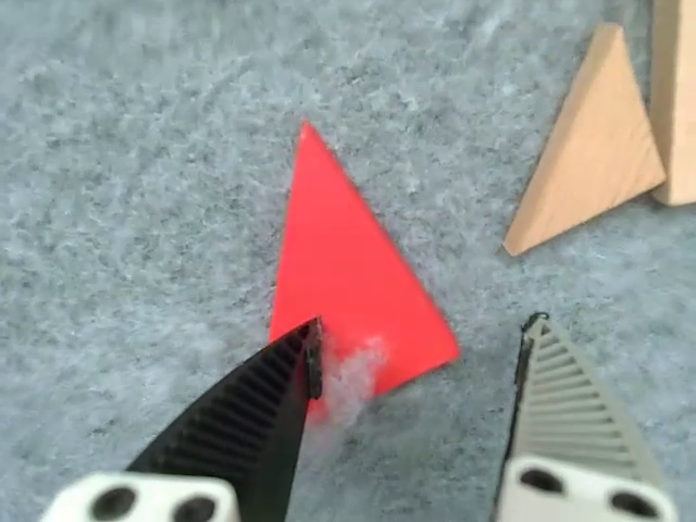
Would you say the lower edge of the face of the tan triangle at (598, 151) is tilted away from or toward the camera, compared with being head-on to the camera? away from the camera
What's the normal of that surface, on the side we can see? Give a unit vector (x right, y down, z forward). [0.06, 0.44, -0.90]
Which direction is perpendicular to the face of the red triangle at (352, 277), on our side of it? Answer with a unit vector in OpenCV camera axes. [-0.07, 0.41, -0.91]
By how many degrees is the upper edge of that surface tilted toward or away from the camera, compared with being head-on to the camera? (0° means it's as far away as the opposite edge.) toward the camera by 26 degrees
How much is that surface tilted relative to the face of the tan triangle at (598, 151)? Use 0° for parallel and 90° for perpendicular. 8 degrees
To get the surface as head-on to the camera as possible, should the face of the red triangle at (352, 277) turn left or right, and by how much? turn it right by 4 degrees
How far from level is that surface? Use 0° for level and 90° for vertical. 7 degrees
